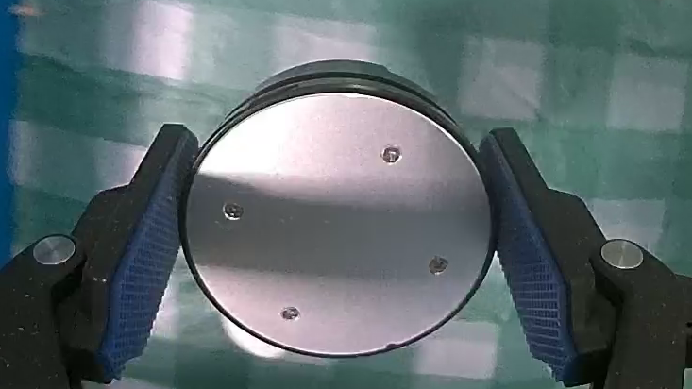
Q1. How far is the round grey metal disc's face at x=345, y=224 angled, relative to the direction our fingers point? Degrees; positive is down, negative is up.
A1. -14

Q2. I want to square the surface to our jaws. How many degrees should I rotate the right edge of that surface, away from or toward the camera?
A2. turn it 1 deg away from the camera

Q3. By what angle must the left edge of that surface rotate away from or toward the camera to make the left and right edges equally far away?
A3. 0 deg

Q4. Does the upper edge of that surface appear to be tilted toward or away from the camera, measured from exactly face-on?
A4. toward

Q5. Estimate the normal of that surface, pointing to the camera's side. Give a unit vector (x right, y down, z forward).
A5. (0.00, 0.36, -0.93)

